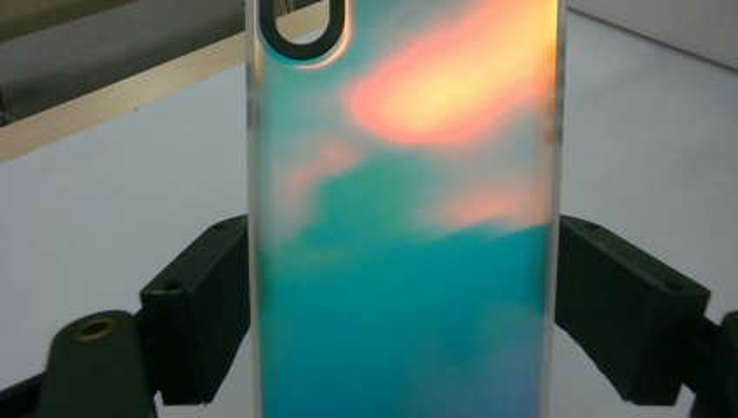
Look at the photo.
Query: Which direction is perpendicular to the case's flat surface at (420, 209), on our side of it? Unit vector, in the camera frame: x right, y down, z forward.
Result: [0.01, 0.13, -0.99]
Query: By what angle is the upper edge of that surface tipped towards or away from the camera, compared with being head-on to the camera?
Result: towards by 7 deg
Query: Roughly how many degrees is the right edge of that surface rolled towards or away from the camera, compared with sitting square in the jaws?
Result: away by 1 deg
